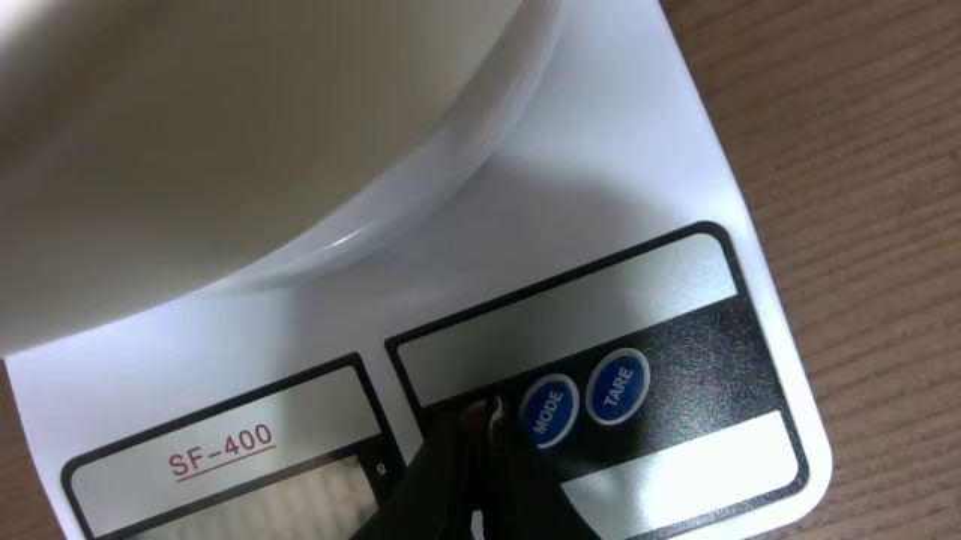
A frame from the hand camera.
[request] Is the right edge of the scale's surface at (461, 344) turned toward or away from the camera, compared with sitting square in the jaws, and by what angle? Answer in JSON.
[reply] {"direction": "toward", "degrees": 3}
